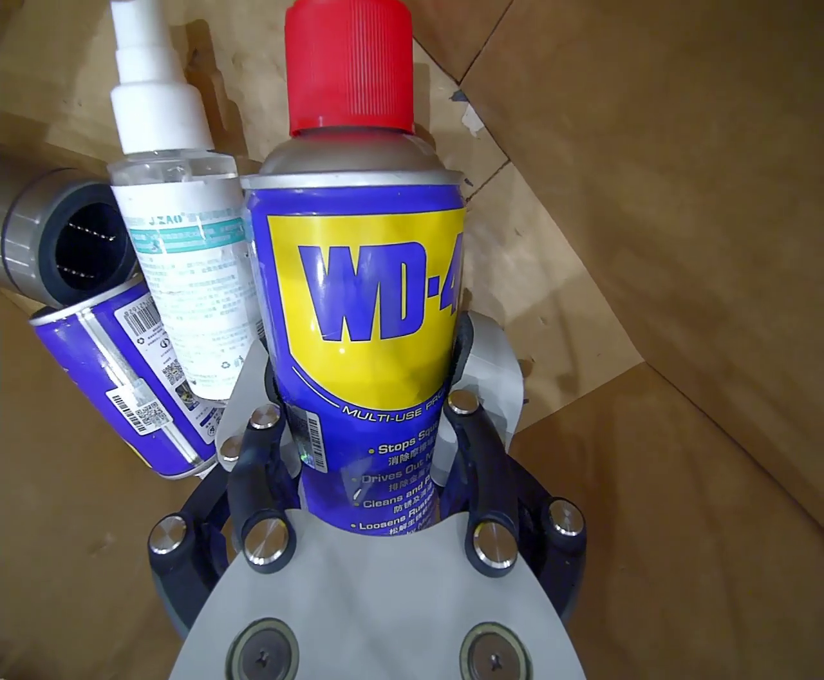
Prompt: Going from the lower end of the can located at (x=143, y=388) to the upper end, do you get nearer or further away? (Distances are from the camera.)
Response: nearer

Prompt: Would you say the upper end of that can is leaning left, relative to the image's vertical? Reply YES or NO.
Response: YES

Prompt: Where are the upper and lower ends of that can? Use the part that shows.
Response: (x=76, y=295) and (x=205, y=470)

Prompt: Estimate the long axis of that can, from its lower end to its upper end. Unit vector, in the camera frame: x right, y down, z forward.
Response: [-0.19, -0.84, -0.51]

